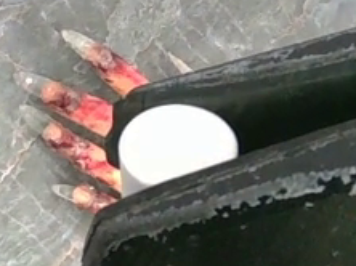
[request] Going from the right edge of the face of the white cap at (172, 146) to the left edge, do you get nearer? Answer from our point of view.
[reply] no
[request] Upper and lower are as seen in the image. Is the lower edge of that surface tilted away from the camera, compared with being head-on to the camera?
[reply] no
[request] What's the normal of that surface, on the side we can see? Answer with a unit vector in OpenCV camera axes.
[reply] [-0.14, -0.52, -0.84]
